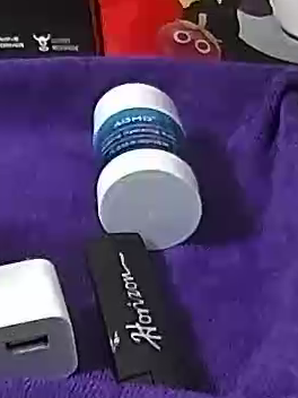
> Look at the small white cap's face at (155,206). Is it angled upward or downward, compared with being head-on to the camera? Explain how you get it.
Normal (right, down, forward): x=0.06, y=0.50, z=-0.86
Result: down
